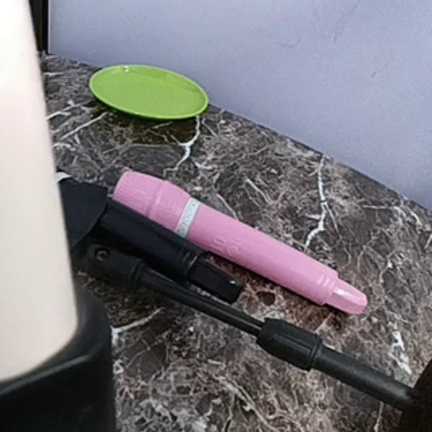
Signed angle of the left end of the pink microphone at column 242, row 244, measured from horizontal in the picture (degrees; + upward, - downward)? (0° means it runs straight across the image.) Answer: 27
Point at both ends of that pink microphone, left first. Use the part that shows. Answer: column 117, row 184 and column 364, row 311
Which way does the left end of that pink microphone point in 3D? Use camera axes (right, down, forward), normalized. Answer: (-0.90, -0.43, -0.02)
